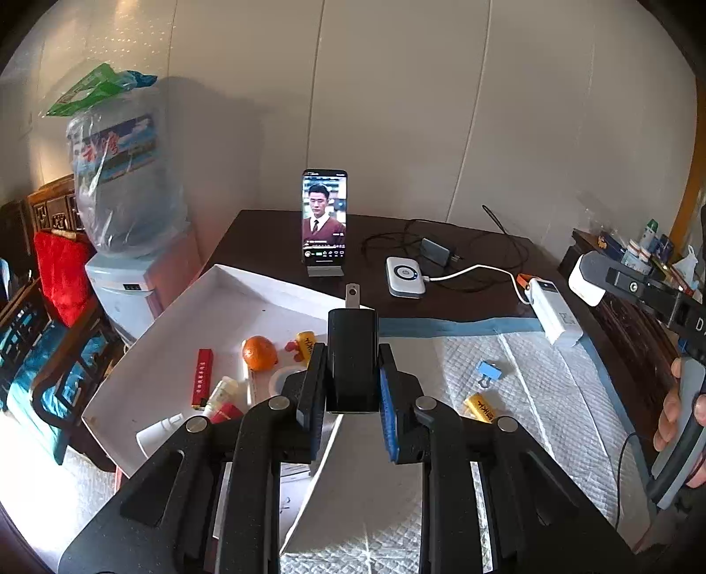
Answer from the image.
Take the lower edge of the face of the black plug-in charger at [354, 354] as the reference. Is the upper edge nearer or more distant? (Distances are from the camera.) More distant
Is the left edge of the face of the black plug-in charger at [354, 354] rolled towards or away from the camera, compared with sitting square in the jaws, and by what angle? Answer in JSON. {"direction": "towards", "degrees": 3}
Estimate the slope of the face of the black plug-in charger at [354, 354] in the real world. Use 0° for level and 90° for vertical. 27°
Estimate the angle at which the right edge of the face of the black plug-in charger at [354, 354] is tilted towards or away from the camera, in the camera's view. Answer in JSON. {"direction": "away", "degrees": 5}
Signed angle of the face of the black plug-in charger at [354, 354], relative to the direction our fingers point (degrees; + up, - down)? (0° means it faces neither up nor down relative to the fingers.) 39
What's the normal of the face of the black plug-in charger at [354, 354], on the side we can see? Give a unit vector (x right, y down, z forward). [0.07, -0.41, -0.91]
